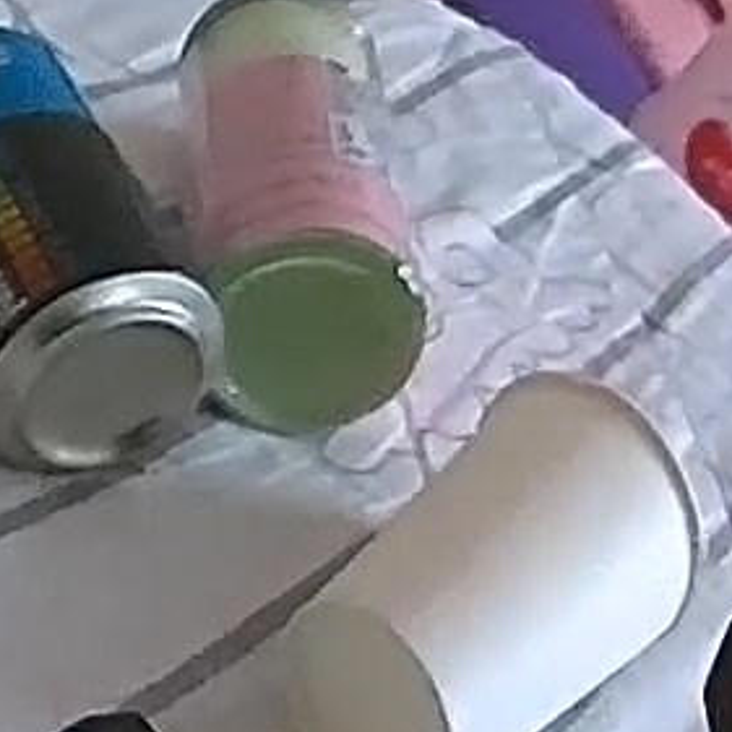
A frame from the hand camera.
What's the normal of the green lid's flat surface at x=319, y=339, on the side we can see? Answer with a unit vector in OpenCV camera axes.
(0.14, 0.58, -0.80)
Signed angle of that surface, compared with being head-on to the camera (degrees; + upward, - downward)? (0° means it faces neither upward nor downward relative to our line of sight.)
-35
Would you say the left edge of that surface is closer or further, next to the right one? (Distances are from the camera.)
closer
